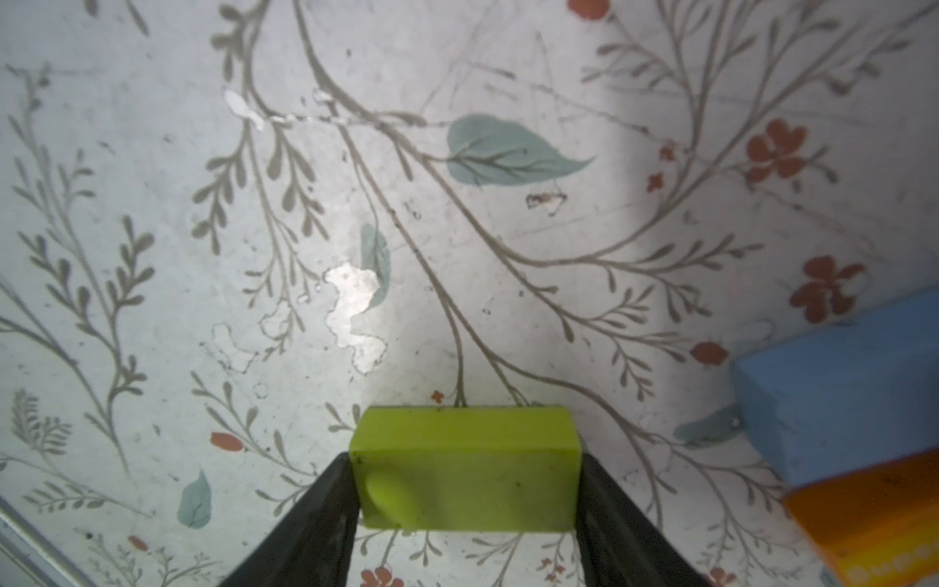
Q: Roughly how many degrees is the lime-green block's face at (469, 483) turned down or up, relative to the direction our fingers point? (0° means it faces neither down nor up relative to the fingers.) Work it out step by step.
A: Normal (right, down, forward): (-0.04, 0.33, -0.94)
Fingers: (-0.02, -0.47, 0.88)
Result: Up by 9 deg
